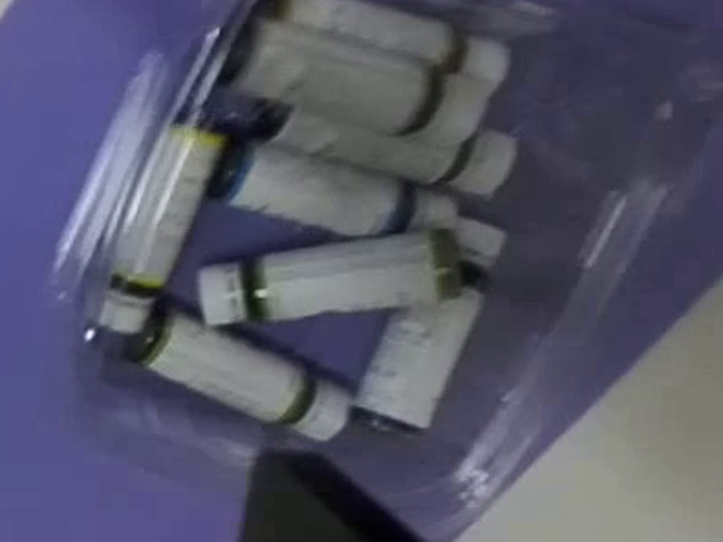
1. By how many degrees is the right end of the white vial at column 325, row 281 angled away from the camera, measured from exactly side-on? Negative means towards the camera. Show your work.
Ends: right column 461, row 262; left column 199, row 299
Axis, left to right (right, down, forward): (0.99, -0.15, 0.09)
Result: 4
